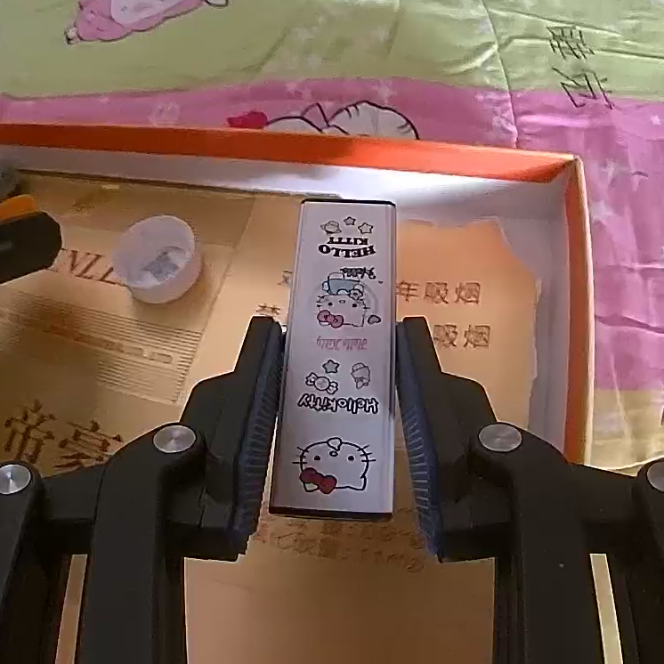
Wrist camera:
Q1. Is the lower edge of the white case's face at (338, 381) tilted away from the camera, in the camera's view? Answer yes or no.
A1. No.

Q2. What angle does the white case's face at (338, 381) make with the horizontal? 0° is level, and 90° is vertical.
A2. 4°.

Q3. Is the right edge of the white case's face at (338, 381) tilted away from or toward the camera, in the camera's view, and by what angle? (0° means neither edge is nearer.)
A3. 2° toward.

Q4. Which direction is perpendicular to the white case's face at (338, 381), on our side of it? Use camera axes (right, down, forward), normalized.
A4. [-0.04, -0.39, -0.92]

